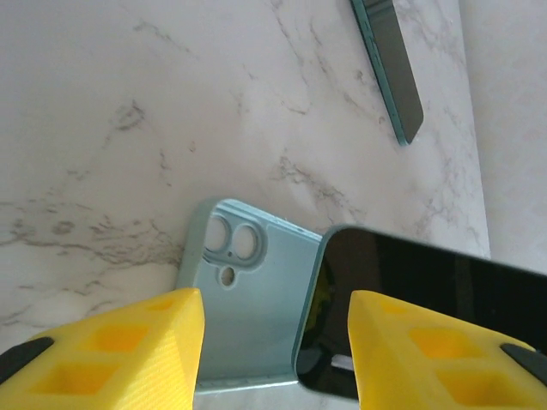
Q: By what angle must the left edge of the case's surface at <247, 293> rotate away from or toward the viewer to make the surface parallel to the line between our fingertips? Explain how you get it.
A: Normal (right, down, forward): x=0.74, y=-0.10, z=-0.66
Line between the fingertips: x=1.00, y=0.01, z=-0.02
Result: Turn it away from the viewer by 49°.
